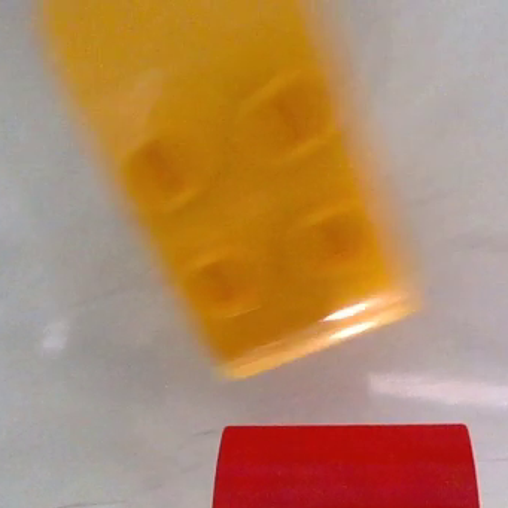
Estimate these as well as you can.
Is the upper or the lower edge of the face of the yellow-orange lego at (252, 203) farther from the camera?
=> Lower.
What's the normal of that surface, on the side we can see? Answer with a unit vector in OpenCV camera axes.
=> x=0.02, y=0.29, z=-0.96
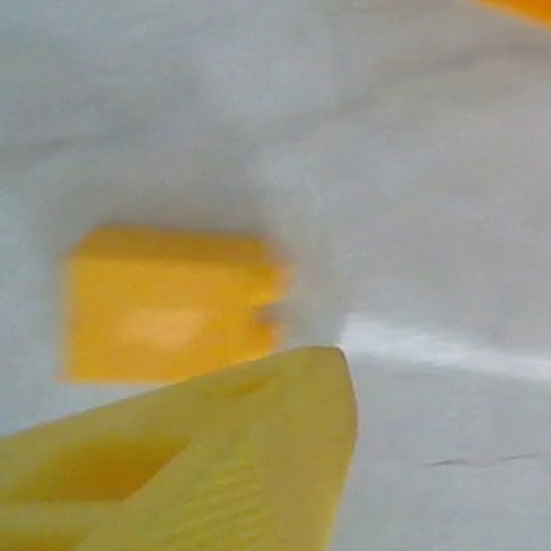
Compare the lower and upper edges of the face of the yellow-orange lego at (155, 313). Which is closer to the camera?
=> Upper.
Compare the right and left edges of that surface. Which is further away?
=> Left.
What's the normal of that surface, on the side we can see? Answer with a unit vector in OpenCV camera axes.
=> x=-0.14, y=0.45, z=-0.88
